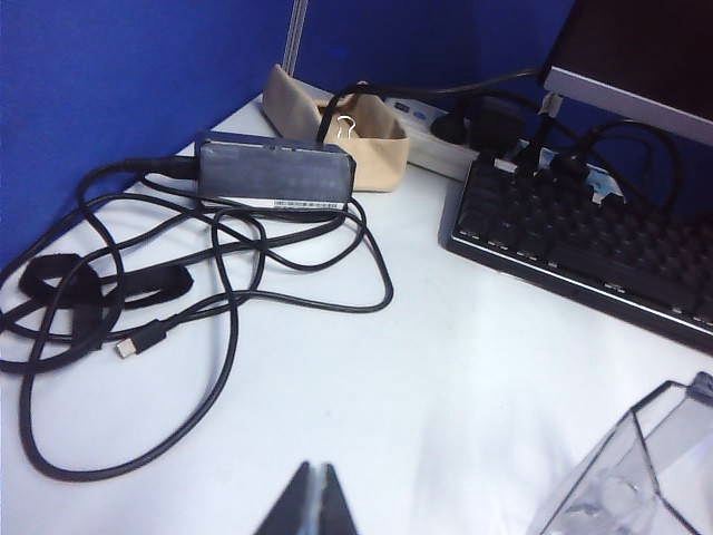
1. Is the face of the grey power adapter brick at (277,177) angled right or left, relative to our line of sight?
right
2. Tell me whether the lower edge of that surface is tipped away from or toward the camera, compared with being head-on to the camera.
away
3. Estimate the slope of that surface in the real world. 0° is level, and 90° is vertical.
78 degrees
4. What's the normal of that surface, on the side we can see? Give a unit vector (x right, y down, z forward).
(0.31, 0.49, -0.82)
